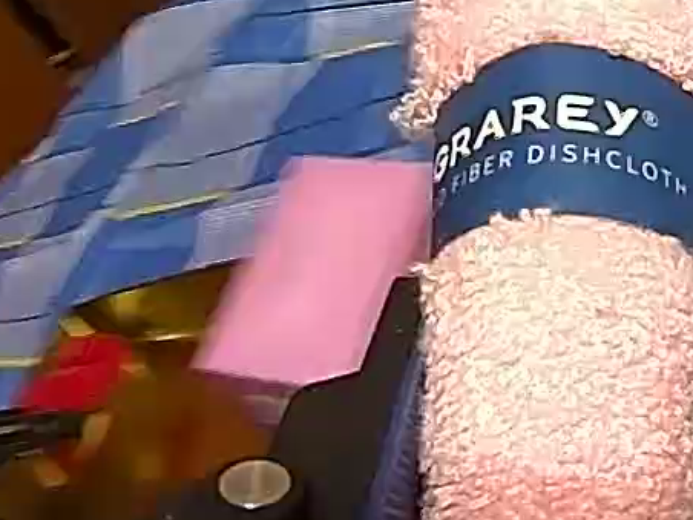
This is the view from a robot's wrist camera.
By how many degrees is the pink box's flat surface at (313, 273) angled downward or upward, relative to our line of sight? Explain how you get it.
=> Normal (right, down, forward): (-0.29, -0.61, -0.73)
Result: 39 degrees up
